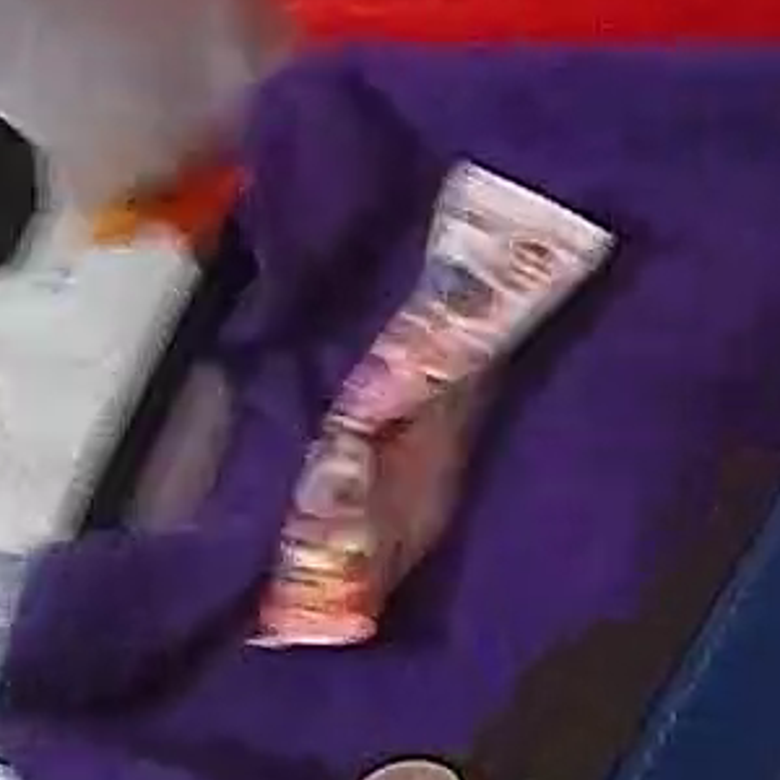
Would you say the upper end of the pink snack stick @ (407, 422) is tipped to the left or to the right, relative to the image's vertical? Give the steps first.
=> Ends: upper (538, 185); lower (289, 664)
Result: To the right
